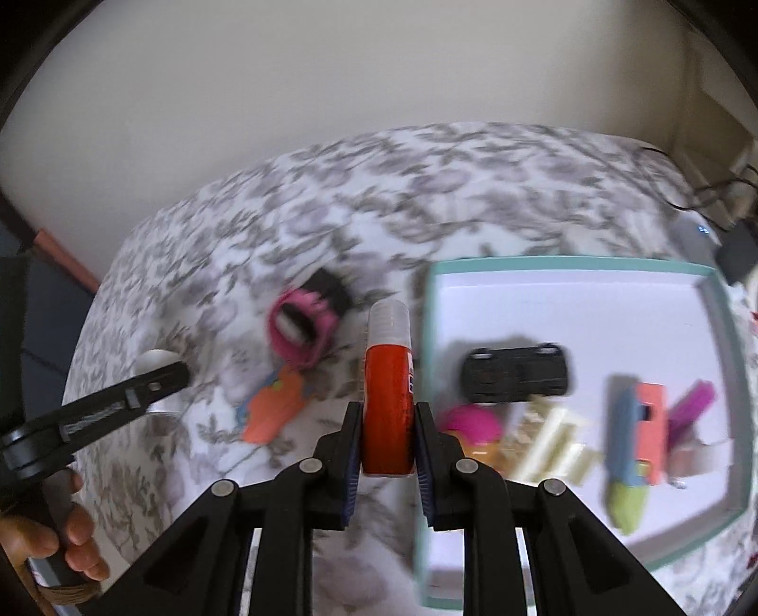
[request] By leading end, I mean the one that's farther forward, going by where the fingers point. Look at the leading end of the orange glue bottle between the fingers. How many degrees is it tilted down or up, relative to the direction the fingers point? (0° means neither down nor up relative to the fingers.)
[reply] Up by 46 deg
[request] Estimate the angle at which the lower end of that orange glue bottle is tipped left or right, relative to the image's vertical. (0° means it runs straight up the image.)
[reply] Left by 1 deg
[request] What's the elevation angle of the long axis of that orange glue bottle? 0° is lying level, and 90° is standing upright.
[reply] 5 deg
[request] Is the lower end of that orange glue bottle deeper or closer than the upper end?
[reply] Closer
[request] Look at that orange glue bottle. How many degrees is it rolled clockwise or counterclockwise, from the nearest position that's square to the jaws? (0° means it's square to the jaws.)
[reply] Clockwise by 1 deg
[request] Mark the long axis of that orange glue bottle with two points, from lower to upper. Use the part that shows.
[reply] <387, 477> and <389, 298>
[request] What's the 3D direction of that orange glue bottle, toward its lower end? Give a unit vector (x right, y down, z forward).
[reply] (-0.02, 0.82, -0.57)
